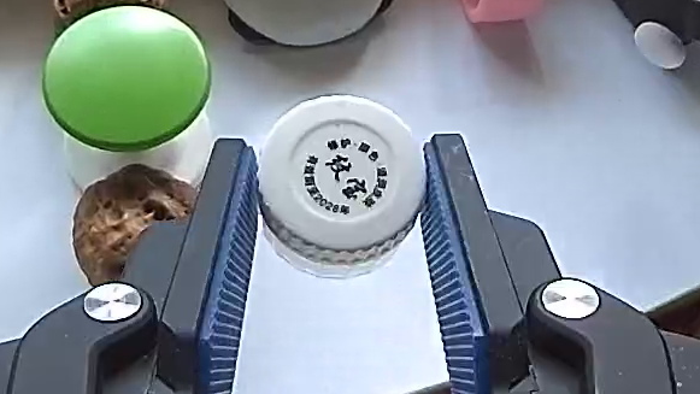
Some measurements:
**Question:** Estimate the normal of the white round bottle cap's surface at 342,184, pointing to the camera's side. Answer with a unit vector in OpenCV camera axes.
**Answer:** x=0.09, y=-0.34, z=-0.94

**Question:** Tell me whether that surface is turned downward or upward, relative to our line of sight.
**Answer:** Upward.

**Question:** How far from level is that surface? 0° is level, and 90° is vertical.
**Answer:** 5°.

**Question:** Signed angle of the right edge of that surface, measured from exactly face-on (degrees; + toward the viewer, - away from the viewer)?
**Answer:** -5

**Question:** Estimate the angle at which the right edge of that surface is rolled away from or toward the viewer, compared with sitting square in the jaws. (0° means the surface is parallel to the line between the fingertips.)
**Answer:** Away from the viewer by 3°.

